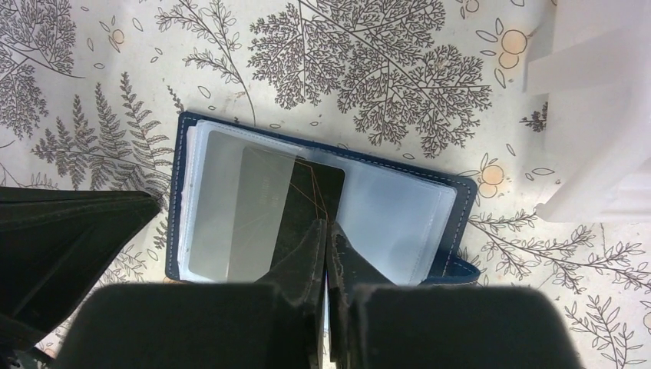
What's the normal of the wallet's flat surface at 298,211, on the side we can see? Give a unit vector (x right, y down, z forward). x=-0.20, y=0.19, z=-0.96
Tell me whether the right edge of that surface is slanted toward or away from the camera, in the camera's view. toward
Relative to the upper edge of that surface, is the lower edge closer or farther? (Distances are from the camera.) farther
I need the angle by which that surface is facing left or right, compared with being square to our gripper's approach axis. 13 deg left
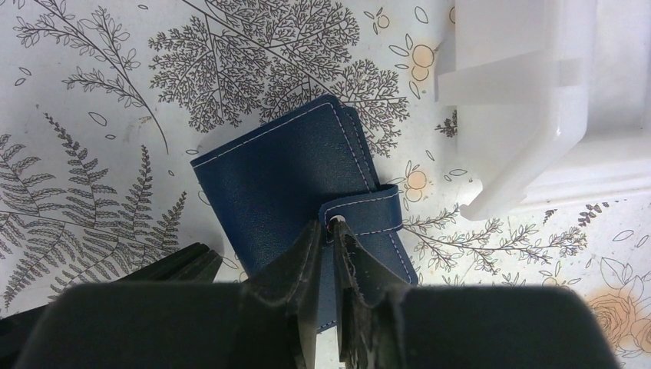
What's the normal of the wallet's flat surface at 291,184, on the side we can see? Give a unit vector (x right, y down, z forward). x=0.01, y=0.25, z=-0.97
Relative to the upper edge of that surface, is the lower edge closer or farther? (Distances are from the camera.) farther
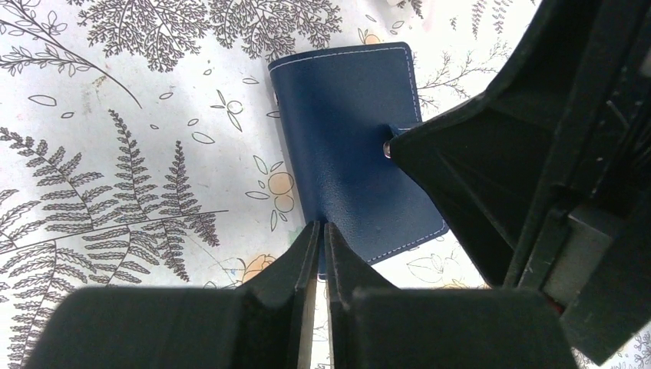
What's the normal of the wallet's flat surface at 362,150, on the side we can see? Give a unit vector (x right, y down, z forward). x=0.43, y=0.03, z=-0.90
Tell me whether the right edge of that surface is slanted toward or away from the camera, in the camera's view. away
